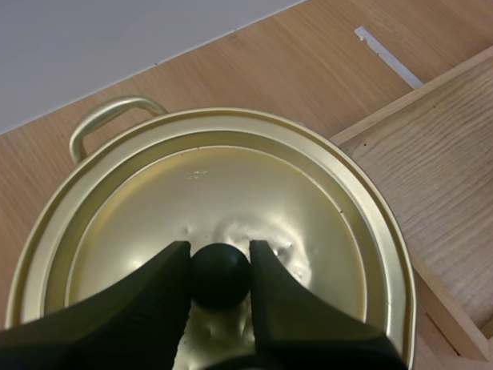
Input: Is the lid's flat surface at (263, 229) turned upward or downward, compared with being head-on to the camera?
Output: up
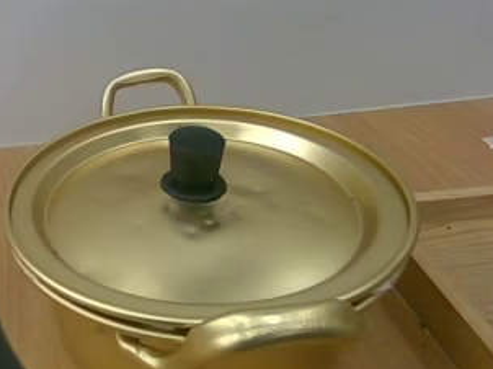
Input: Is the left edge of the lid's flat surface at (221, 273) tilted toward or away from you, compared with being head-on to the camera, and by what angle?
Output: 2° toward
